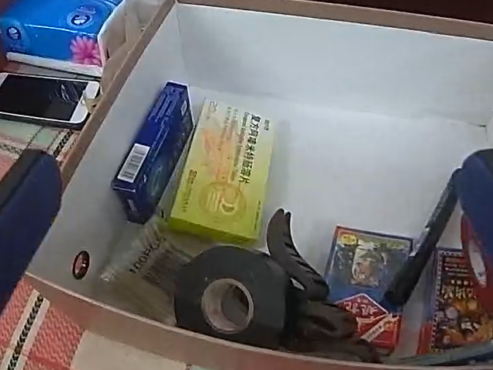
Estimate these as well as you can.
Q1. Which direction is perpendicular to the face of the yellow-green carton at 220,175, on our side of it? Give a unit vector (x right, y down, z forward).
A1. [-0.02, -0.60, -0.80]

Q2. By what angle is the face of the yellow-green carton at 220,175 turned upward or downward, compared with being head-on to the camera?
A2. up by 38°

